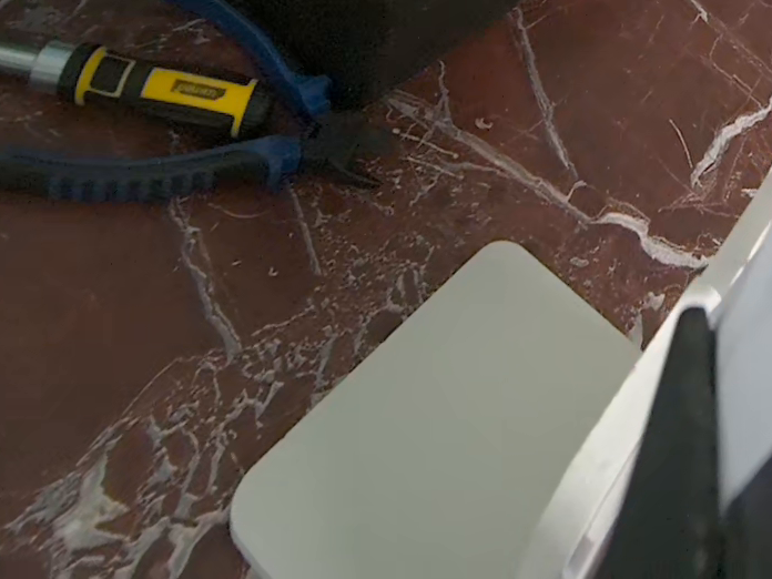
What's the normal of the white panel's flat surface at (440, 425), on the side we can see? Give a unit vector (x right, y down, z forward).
x=0.21, y=-0.39, z=-0.90
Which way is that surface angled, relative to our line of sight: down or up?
Up.
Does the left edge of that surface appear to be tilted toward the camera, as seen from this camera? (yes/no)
Yes.
